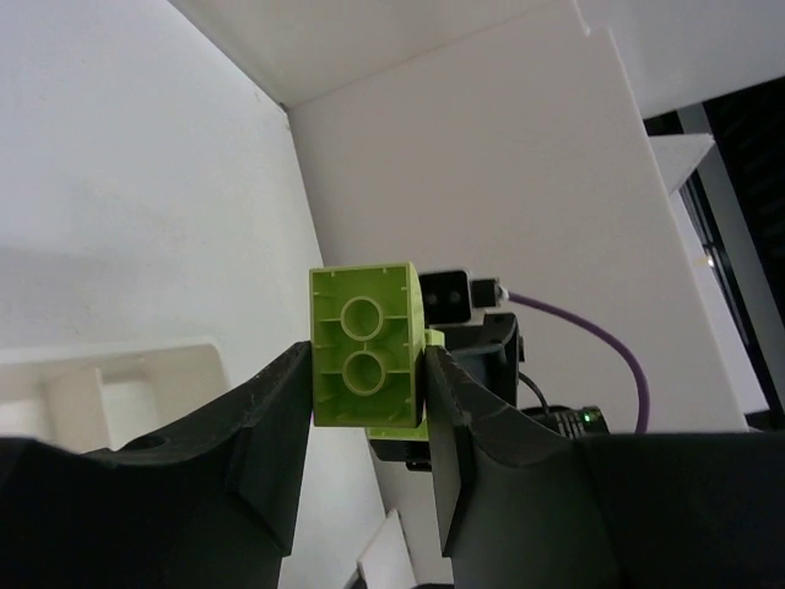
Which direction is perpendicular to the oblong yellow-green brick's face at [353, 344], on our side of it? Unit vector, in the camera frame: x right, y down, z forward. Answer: [-0.15, -0.16, -0.98]
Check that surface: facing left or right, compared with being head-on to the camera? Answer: left
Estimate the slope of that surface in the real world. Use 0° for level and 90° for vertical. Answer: 83°
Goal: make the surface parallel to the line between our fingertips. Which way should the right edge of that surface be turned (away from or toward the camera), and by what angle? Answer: turn it away from the camera by 8°
